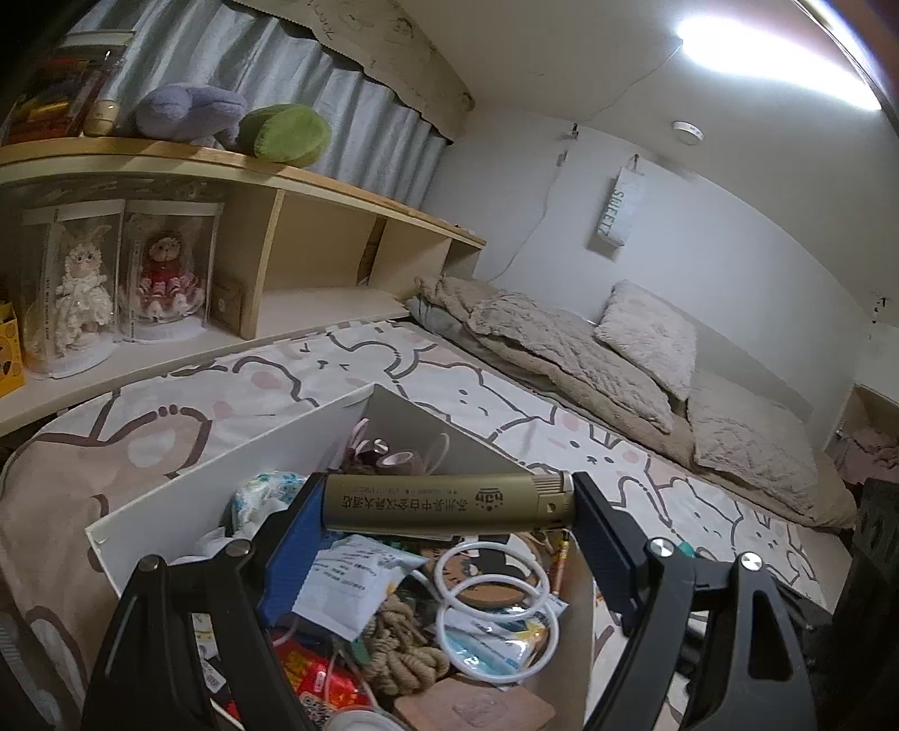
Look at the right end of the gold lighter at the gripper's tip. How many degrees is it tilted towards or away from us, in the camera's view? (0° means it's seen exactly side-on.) Towards us by 3 deg.
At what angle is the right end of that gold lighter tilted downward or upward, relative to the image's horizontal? Upward by 2 deg.
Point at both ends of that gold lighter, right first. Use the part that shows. (576, 498) and (321, 506)
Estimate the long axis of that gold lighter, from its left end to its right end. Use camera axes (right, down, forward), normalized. (1.00, -0.05, -0.02)
